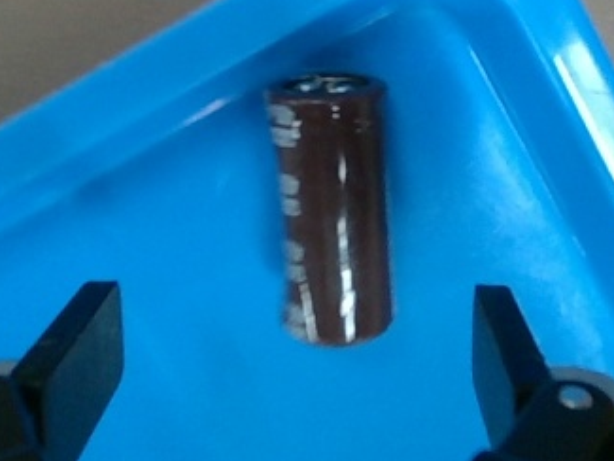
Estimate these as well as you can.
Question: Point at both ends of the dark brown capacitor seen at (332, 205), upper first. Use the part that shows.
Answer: (324, 73) and (341, 345)

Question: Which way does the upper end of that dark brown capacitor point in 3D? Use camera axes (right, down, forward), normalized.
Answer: (-0.07, -0.91, -0.42)

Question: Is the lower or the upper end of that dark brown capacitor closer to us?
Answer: Upper

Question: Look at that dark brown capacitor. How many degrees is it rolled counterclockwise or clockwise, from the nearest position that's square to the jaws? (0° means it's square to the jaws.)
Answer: CCW by 2°

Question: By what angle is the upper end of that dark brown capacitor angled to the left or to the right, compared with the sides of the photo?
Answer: Left by 3°

